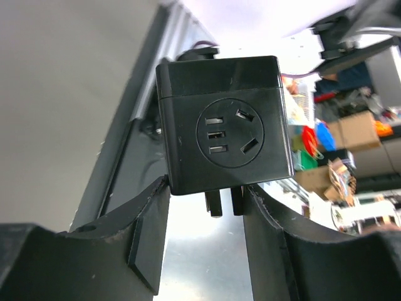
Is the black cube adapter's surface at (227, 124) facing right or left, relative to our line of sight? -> Right.
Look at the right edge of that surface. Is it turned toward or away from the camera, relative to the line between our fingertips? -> Away from the camera.
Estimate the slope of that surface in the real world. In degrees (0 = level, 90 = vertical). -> 44°.
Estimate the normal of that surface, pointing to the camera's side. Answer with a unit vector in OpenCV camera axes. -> x=0.12, y=-0.03, z=-0.99
